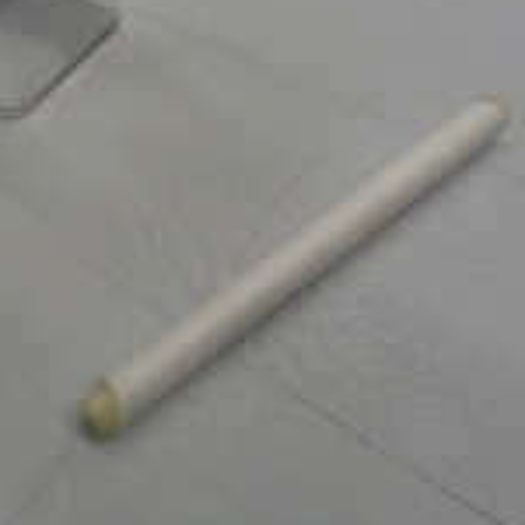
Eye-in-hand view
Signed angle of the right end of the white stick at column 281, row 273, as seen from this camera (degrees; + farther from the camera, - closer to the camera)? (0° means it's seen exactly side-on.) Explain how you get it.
Ends: right column 505, row 103; left column 86, row 420
Axis, left to right (right, down, forward): [0.71, -0.54, 0.45]
Result: 31
